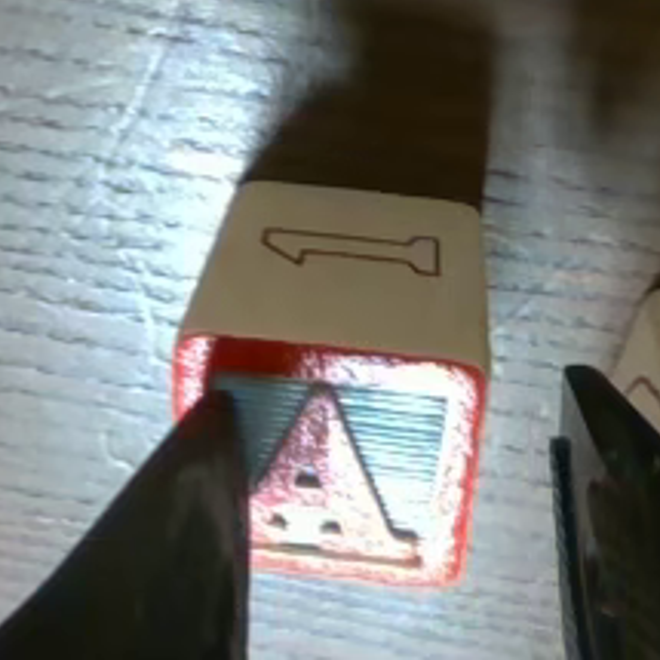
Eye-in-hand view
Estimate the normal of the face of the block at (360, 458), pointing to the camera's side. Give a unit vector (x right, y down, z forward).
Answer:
(-0.09, 0.53, -0.84)
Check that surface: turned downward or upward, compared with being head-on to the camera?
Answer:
downward
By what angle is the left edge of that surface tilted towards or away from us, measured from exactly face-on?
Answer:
away from us by 4 degrees
